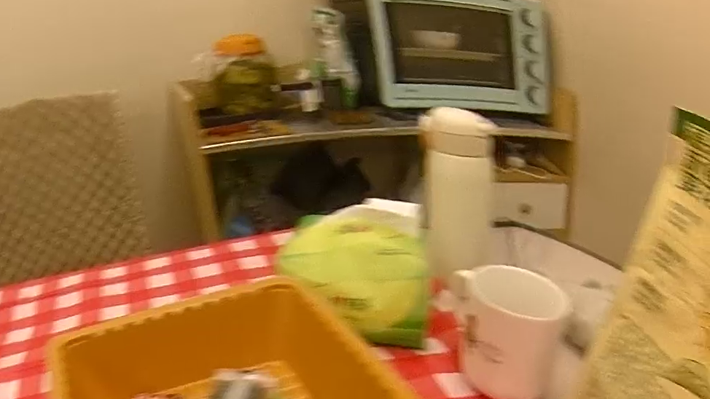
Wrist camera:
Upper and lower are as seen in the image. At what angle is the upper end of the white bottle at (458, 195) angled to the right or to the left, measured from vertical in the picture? Right by 2°
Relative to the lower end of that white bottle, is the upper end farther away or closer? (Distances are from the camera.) Closer
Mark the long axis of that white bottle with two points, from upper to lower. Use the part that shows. (458, 108) and (453, 282)
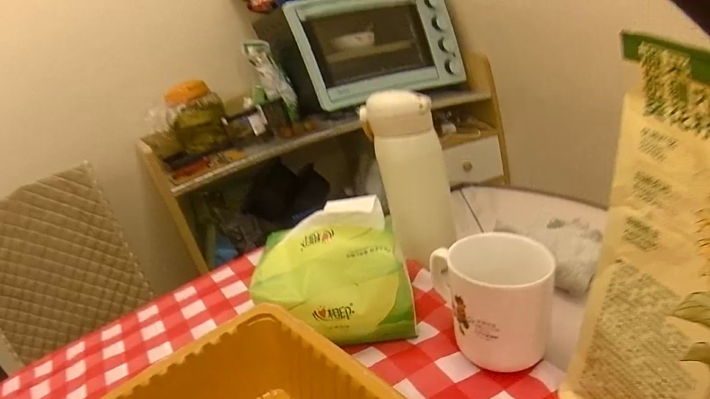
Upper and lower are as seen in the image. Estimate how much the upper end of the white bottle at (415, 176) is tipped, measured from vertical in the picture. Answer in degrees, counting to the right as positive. -13
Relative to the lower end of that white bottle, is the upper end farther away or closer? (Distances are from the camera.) Closer
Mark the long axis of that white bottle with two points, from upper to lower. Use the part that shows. (391, 90) and (432, 264)
